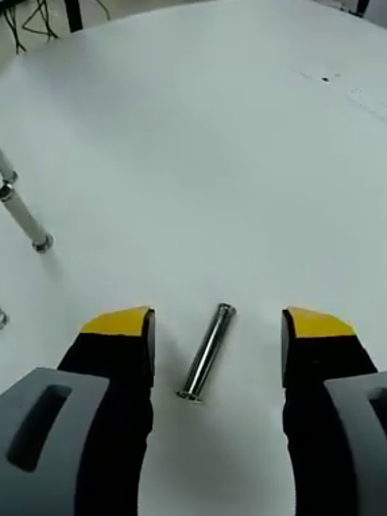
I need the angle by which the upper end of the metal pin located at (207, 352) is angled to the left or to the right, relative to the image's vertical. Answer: 23° right.
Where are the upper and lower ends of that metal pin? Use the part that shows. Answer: (227, 304) and (186, 399)
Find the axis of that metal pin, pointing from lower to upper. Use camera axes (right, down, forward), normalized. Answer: x=0.39, y=-0.83, z=0.40
